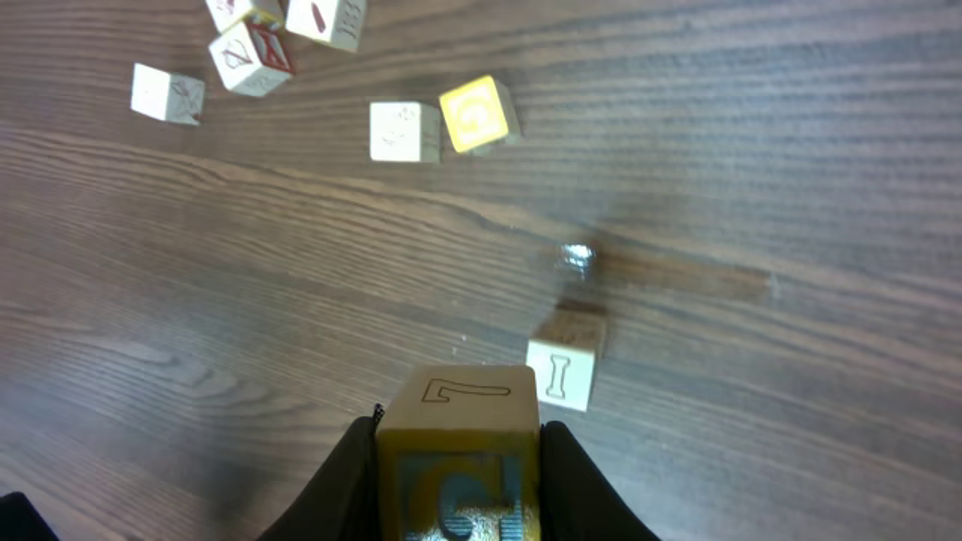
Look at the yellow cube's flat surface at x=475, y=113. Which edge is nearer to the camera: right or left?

the right edge

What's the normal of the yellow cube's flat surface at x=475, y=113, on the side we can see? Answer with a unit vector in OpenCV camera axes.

x=-0.31, y=0.16, z=-0.94

